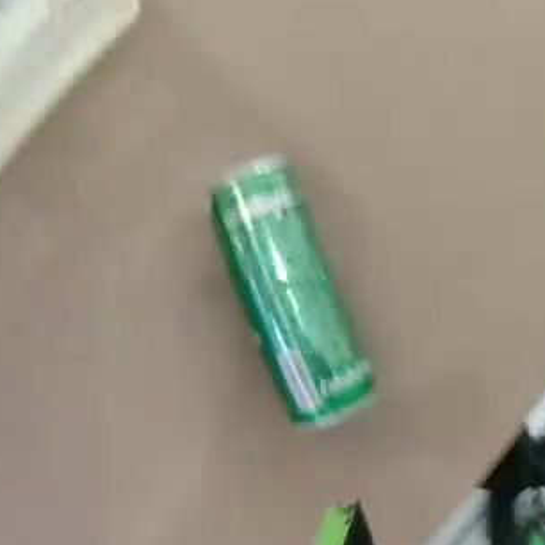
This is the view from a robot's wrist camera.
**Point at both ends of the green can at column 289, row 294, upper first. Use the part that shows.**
column 245, row 163 and column 340, row 422

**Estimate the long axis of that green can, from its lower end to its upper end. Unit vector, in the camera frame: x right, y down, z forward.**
(-0.35, -0.94, -0.02)

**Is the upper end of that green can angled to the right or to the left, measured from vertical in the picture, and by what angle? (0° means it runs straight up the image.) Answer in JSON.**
{"direction": "left", "degrees": 20}

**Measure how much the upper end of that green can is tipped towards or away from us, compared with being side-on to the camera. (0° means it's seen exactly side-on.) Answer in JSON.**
{"direction": "towards", "degrees": 4}

